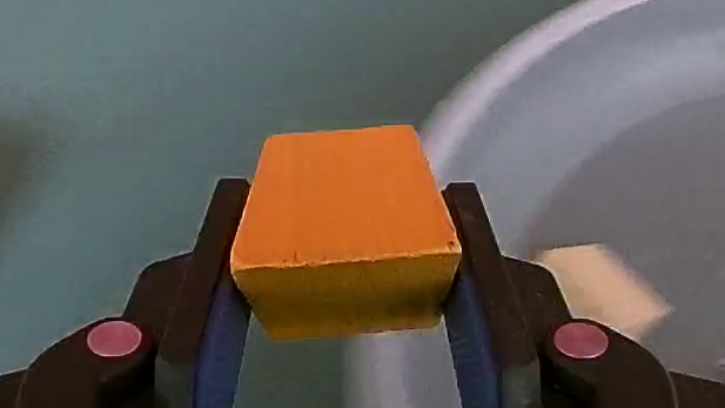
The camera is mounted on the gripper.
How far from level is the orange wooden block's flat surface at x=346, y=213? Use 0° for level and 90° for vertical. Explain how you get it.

Normal (right, down, forward): (-0.04, -0.87, -0.49)
Up: (-0.18, -0.57, -0.80)
Result: 26 degrees

